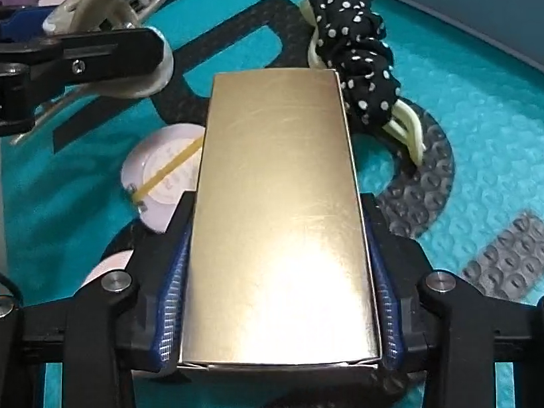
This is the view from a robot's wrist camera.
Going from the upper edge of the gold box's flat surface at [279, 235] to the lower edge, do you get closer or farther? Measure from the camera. Closer
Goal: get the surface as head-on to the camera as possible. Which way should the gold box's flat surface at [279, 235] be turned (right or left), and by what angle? Turn it 4 degrees right
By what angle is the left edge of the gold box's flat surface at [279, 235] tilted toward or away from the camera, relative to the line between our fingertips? 4 degrees away
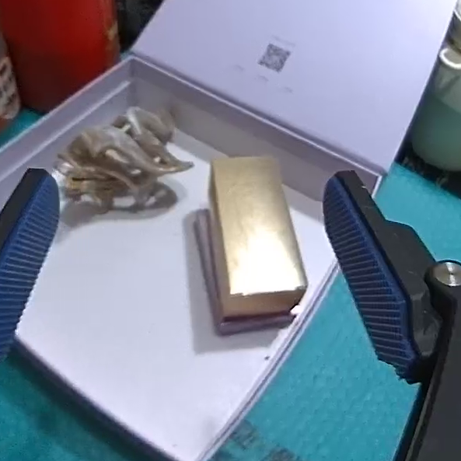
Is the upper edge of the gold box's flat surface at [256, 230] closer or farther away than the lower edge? Farther away
